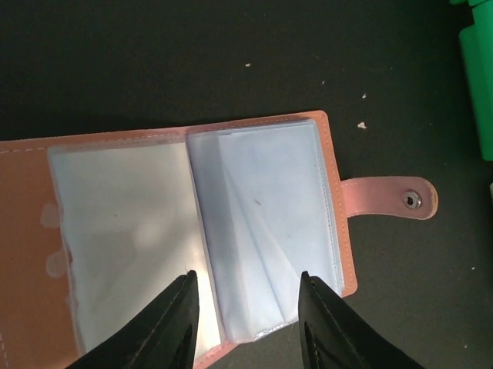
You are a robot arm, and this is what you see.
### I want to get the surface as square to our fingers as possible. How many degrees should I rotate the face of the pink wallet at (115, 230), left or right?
turn it 27° left

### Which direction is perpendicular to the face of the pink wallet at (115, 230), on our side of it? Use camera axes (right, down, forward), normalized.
x=0.40, y=-0.02, z=-0.92

